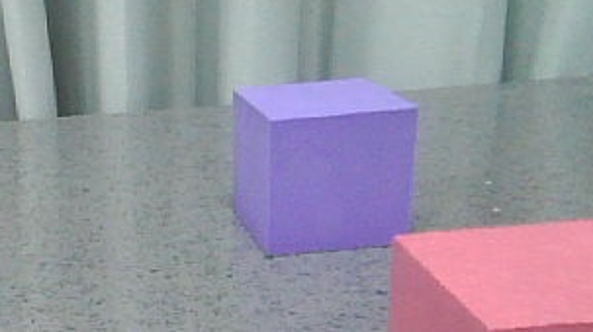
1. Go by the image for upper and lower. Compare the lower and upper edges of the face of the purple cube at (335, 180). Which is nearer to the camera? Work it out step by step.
Normal (right, down, forward): (0.29, 0.30, -0.91)
Result: Upper
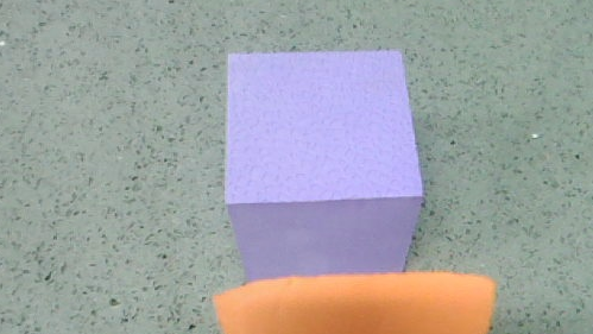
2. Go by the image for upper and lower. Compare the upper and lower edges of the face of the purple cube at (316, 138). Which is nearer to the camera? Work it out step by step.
Normal (right, down, forward): (-0.06, -0.59, -0.81)
Result: Lower
